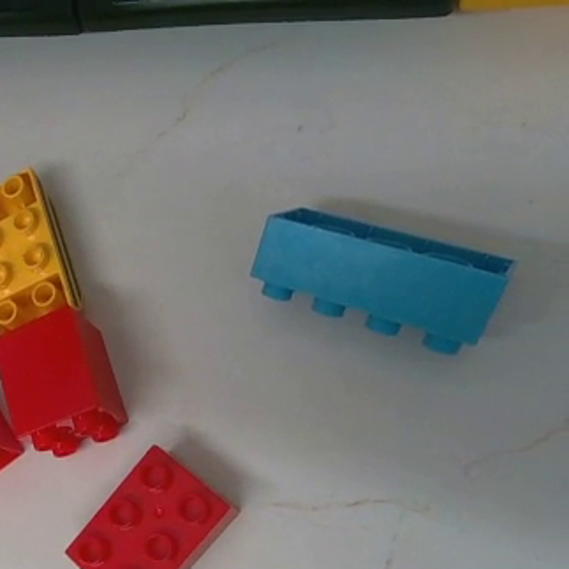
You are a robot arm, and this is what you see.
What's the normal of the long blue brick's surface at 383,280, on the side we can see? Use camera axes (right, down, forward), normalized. x=-0.30, y=0.12, z=-0.95
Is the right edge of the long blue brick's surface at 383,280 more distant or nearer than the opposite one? Nearer.
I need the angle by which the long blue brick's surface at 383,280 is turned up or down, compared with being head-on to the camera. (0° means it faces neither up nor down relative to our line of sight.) Down by 7 deg.
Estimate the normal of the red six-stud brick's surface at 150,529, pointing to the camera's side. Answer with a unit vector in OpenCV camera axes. x=-0.10, y=-0.36, z=-0.93
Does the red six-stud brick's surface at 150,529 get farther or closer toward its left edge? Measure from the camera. Farther.
